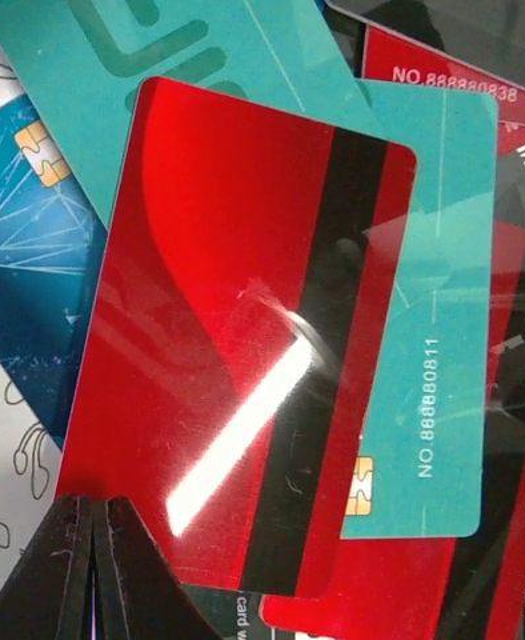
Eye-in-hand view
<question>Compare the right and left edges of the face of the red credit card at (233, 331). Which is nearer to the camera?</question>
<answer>Left</answer>
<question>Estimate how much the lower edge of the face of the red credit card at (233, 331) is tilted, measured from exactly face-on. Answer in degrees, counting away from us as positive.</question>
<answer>3</answer>
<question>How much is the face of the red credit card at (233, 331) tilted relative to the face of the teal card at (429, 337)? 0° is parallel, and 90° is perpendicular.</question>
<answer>4°</answer>
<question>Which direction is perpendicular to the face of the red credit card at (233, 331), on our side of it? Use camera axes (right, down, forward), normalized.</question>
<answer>x=0.39, y=0.03, z=-0.92</answer>
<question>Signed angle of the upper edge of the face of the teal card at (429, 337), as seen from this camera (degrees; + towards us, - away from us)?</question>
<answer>4</answer>
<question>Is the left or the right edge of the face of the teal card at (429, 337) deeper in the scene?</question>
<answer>Right</answer>
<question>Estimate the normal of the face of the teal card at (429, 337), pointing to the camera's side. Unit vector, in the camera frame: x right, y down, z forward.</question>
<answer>x=0.46, y=0.02, z=-0.89</answer>
